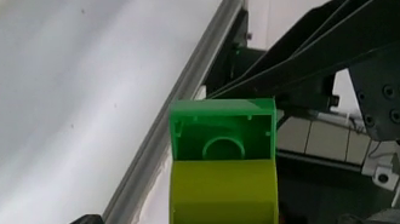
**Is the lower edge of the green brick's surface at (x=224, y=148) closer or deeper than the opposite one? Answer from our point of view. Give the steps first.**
Normal (right, down, forward): (-0.07, 0.41, -0.91)
Result: deeper

